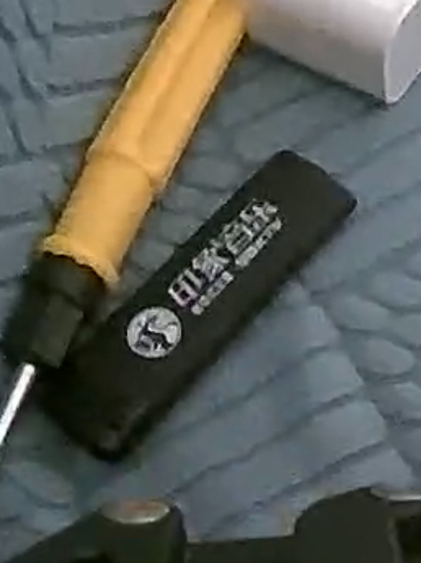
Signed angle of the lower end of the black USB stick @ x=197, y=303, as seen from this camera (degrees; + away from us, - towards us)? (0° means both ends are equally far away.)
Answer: -17
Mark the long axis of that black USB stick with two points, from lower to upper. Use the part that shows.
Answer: x=71, y=438 and x=327, y=170
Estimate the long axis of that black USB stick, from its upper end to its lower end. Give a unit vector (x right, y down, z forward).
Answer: [-0.67, 0.67, -0.31]
